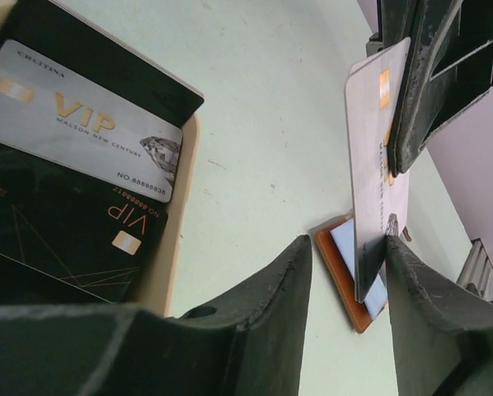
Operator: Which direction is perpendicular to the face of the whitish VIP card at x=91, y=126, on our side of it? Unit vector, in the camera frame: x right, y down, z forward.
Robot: (0.63, -0.38, -0.68)
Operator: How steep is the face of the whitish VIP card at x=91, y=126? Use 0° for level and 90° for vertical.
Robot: 1°
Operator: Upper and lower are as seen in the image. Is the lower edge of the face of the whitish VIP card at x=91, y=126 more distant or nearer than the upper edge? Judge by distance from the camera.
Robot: nearer
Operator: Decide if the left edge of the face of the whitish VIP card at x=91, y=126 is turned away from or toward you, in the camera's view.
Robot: toward me
